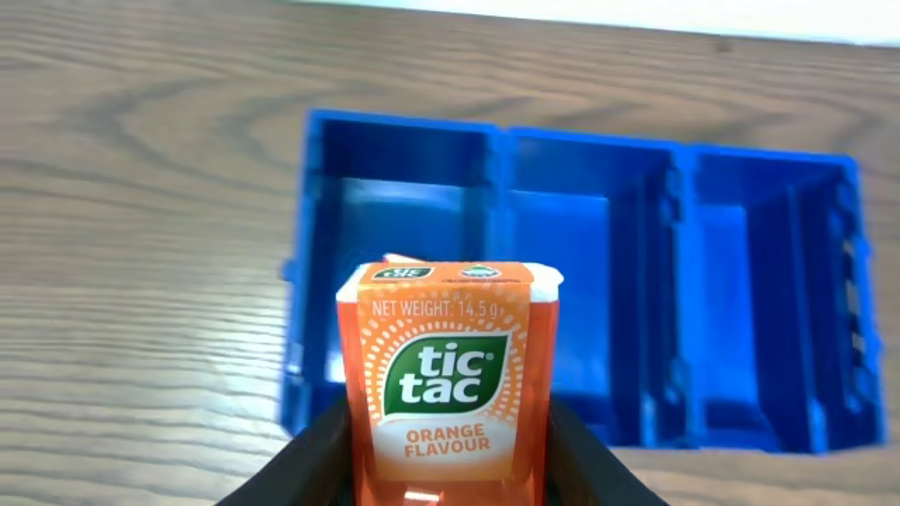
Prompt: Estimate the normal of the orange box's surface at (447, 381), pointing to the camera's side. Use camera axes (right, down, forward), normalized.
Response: x=0.01, y=0.21, z=-0.98

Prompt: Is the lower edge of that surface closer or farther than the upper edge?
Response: Farther

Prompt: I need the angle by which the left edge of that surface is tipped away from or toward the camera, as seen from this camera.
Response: 0 deg

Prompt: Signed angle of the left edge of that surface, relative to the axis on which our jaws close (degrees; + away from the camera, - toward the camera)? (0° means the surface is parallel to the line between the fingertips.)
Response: -3

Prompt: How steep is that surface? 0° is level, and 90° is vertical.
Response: 23 deg

